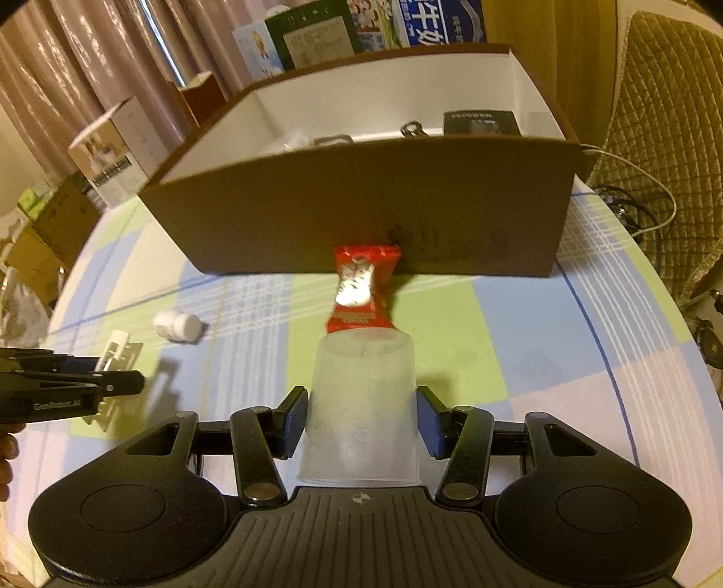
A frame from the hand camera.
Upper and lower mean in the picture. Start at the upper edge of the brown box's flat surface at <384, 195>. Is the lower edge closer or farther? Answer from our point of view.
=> Farther
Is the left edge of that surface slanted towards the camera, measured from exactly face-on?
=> No
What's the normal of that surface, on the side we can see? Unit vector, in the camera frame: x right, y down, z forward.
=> (-0.21, 0.82, -0.54)
